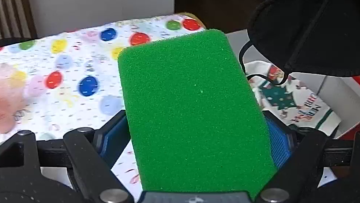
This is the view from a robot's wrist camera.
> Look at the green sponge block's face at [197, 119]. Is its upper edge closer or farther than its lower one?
Farther
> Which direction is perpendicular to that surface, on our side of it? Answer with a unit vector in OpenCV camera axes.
(-0.06, -0.35, -0.93)
